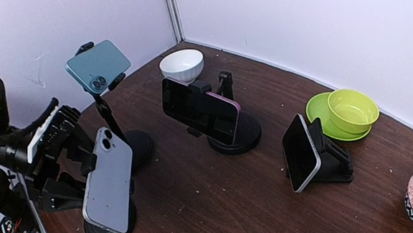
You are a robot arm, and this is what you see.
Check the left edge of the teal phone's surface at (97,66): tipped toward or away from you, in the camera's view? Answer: toward me
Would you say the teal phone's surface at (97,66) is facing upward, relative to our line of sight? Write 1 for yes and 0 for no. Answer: 1
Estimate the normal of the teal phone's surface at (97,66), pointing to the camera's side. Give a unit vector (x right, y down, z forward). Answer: [0.78, -0.50, -0.39]
